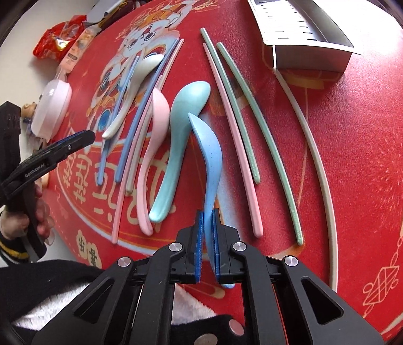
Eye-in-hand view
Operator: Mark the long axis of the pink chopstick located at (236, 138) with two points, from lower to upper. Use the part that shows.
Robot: (259, 237) and (203, 43)
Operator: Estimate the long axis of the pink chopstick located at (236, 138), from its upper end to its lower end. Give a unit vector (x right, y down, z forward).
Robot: [0.19, 0.96, -0.22]
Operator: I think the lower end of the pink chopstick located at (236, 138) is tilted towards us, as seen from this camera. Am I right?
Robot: Yes.
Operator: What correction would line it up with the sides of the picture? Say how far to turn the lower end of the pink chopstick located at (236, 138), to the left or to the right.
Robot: Turn it left by 16°.
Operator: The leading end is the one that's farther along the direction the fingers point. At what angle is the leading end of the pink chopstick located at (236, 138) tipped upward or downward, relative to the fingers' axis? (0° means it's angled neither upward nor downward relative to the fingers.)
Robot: Up by 64°.
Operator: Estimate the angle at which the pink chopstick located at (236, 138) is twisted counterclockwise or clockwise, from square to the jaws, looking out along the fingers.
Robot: CCW by 13°.
